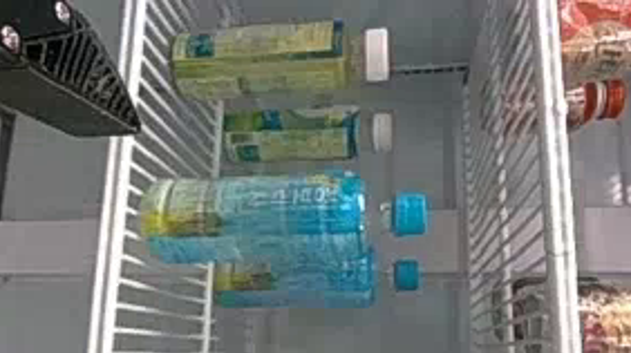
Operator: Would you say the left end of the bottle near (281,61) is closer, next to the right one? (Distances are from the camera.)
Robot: no
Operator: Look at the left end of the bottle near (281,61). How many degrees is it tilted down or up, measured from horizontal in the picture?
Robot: 5 degrees down
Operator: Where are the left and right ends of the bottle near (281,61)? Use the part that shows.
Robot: (172,69) and (388,52)
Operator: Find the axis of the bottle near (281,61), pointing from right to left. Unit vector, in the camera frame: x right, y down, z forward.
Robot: x=-0.99, y=0.04, z=0.13
